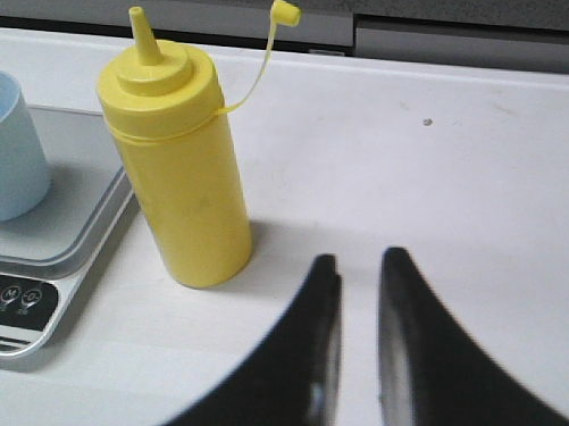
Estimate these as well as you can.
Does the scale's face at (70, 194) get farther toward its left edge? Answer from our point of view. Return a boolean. True
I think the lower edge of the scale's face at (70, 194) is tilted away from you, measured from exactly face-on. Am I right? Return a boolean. False
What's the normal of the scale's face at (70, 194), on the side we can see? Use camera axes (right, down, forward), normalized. x=-0.10, y=-0.61, z=-0.78
